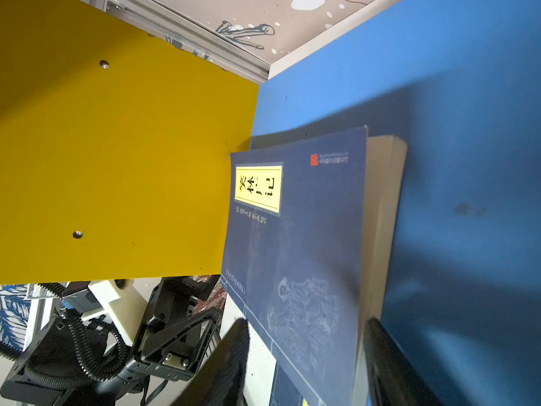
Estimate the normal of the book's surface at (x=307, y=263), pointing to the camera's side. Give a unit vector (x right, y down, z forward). (-0.90, -0.05, -0.44)
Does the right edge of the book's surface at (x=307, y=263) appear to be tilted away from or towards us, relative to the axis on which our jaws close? towards
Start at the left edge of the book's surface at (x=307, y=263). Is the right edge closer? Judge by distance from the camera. yes
